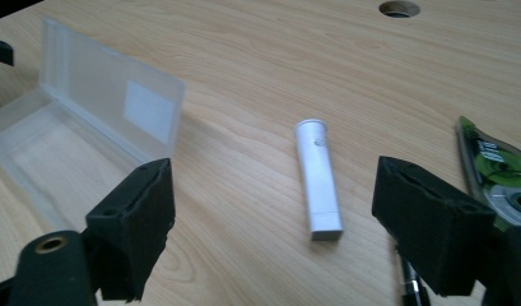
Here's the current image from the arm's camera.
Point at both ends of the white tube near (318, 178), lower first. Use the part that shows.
(330, 240) and (307, 119)
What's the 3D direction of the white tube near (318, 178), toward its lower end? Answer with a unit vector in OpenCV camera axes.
[0.04, 0.81, -0.59]
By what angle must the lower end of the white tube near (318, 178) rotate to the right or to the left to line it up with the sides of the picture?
Turn it to the left by 11 degrees.
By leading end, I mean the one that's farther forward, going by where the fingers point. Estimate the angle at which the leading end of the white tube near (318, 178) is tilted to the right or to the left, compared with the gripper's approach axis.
To the left by 2 degrees.
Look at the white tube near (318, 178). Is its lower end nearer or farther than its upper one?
Nearer.
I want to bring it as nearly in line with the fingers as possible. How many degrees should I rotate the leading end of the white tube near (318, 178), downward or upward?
Turn it downward by 36 degrees.
